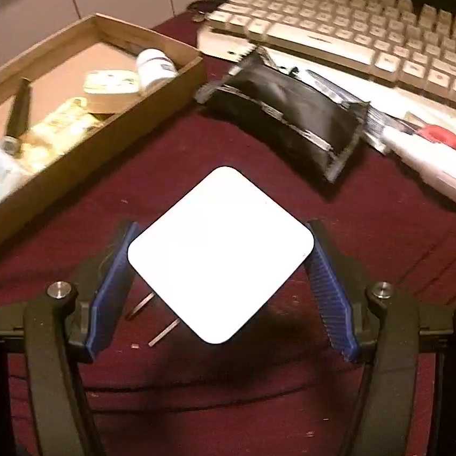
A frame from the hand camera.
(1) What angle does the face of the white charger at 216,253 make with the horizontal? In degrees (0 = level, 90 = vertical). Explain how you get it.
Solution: Normal (right, down, forward): (0.00, -0.37, -0.93)
Up: (-0.09, -0.49, -0.87)
Result: 9 deg.
